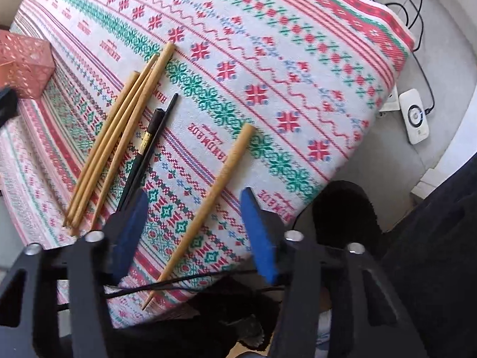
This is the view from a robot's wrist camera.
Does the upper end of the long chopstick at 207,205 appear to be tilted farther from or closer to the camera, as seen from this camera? Closer to the camera
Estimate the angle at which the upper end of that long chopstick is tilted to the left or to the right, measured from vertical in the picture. To the right by 30°
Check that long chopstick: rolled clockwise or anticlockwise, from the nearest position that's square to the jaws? Clockwise
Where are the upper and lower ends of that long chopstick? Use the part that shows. 251,125 and 159,282
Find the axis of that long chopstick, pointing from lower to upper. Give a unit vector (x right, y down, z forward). x=0.47, y=-0.83, z=-0.30
